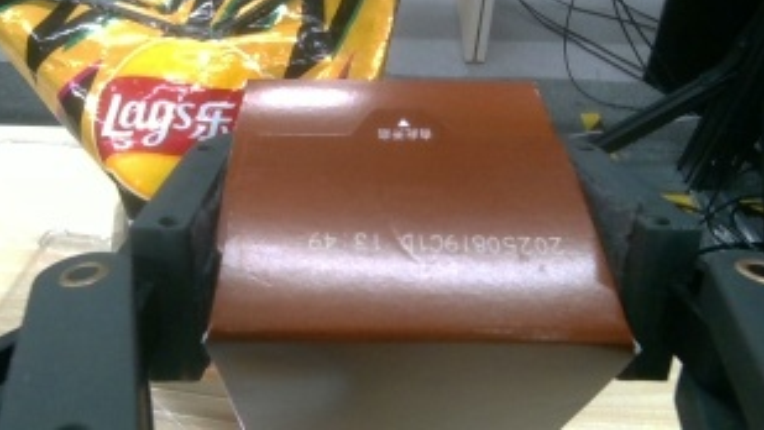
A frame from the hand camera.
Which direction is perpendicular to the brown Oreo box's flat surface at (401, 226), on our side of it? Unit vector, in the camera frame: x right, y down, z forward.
[0.10, -0.59, -0.80]
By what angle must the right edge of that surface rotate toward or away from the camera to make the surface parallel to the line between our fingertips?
turn it toward the camera by 2°
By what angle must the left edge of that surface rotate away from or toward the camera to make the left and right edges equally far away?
turn it away from the camera by 9°
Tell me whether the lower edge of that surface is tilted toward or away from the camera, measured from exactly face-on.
toward
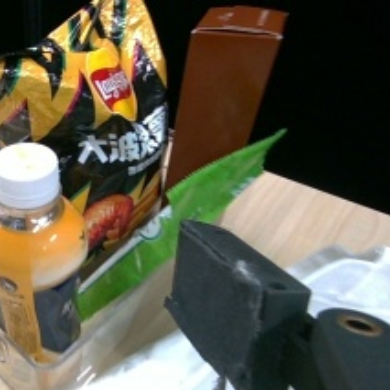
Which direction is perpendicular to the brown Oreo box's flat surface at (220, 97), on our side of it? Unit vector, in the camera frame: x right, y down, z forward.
[-0.20, 0.57, -0.80]
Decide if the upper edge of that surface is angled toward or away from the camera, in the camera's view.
toward
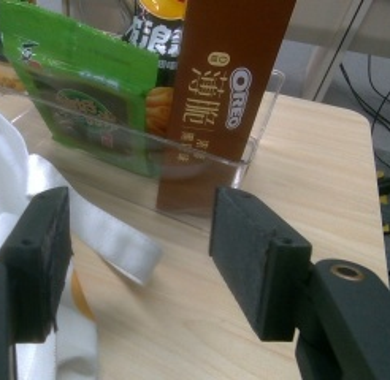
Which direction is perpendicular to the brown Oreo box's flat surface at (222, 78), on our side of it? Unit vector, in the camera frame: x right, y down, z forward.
[-0.03, 0.67, -0.74]
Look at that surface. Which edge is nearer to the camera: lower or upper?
upper
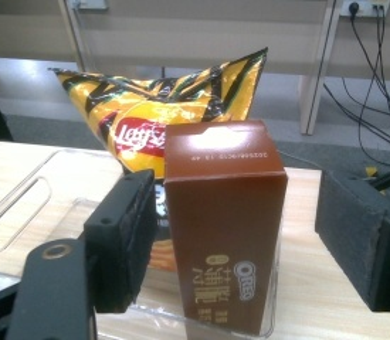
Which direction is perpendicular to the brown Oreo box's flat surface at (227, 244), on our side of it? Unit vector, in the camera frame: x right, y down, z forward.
[0.03, 0.62, -0.78]
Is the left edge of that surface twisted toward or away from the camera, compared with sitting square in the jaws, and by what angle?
toward by 4°
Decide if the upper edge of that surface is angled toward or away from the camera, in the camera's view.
toward
